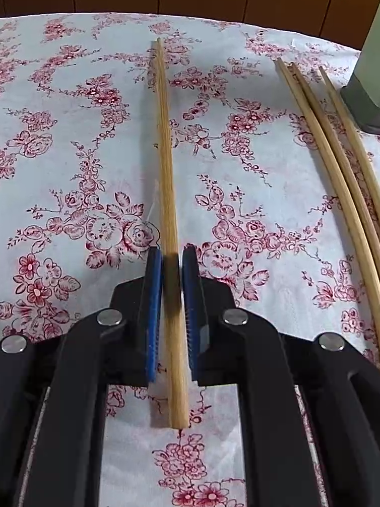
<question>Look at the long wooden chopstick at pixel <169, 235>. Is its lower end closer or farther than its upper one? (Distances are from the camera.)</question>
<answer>Closer.</answer>
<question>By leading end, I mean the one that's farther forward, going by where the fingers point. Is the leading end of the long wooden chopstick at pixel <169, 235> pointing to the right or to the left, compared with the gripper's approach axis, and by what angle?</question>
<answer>3 degrees left.</answer>
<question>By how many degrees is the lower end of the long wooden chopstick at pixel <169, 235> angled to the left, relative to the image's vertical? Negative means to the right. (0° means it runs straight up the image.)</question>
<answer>-3</answer>
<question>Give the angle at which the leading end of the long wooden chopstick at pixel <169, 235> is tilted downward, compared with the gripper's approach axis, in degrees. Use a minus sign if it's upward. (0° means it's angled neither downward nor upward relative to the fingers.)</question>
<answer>-36</answer>
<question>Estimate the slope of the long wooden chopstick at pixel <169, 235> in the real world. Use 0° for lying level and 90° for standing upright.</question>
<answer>0 degrees.</answer>
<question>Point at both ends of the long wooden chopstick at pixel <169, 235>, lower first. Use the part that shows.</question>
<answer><180, 430> and <159, 38></answer>
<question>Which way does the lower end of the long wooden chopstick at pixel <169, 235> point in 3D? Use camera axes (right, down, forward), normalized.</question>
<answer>x=0.08, y=0.91, z=-0.42</answer>
